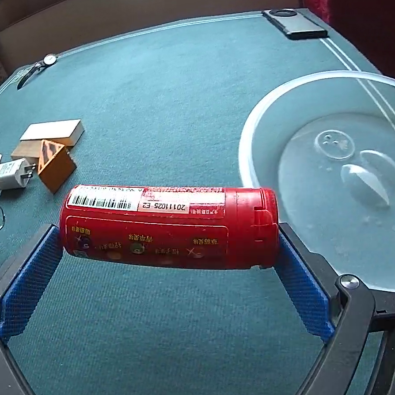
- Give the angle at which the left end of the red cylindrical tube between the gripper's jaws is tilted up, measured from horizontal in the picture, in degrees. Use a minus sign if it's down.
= 3
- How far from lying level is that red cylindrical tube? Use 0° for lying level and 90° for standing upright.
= 7 degrees
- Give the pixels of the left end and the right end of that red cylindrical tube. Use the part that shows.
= [59, 218] and [279, 229]
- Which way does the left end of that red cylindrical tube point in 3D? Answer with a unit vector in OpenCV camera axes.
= (-1.00, -0.02, 0.06)
